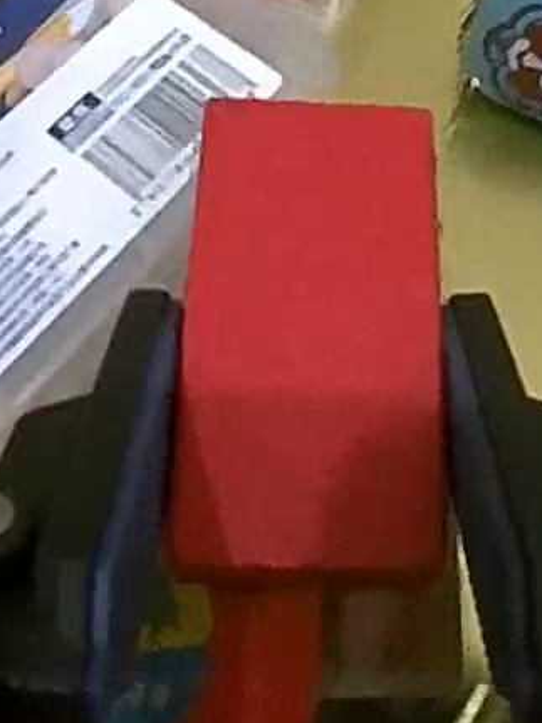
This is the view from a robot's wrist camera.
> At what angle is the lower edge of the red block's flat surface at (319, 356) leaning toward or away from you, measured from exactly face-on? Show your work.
Normal (right, down, forward): [-0.04, -0.33, -0.94]
Result: toward me by 19°
